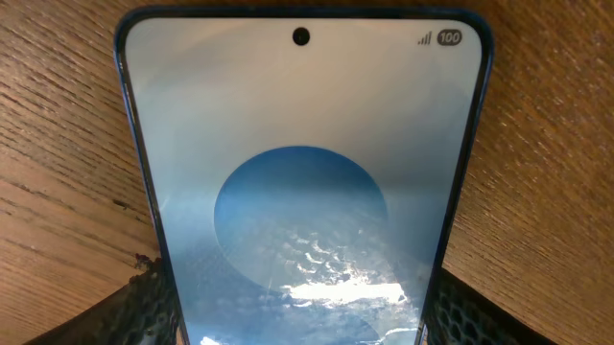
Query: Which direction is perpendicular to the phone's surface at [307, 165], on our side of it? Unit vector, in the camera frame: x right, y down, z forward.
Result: x=0.00, y=0.42, z=-0.91
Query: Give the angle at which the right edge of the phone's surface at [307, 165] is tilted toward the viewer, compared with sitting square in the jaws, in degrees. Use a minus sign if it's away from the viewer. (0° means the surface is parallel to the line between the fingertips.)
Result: 0
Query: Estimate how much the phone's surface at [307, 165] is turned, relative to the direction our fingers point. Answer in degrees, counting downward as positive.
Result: -1
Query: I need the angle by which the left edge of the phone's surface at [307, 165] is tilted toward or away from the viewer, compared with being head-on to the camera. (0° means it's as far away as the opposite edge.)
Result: 0 degrees
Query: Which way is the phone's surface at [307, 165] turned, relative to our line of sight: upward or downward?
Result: downward
